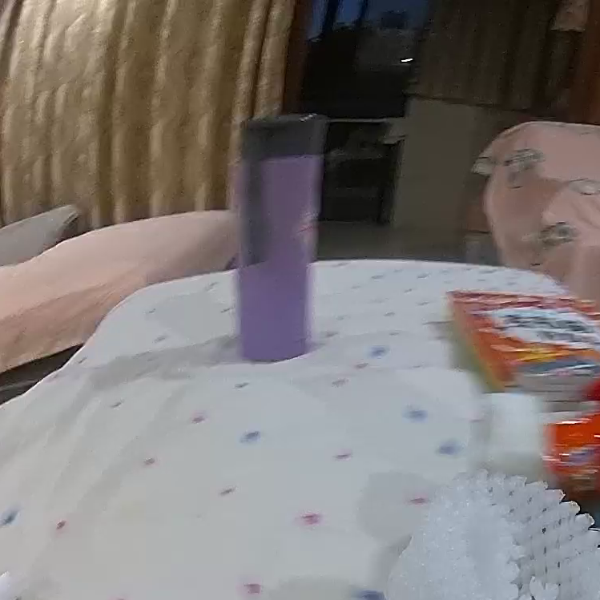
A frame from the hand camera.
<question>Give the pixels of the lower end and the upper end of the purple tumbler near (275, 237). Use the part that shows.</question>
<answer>(279, 360) and (283, 116)</answer>
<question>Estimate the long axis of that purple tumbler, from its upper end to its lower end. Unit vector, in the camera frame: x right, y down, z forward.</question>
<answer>(0.04, 0.94, 0.34)</answer>
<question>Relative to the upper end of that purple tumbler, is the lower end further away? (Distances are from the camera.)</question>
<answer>Yes</answer>
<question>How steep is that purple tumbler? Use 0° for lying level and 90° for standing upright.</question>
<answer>89 degrees</answer>
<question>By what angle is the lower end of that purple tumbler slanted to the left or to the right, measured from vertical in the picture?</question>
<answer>1 degree to the left</answer>
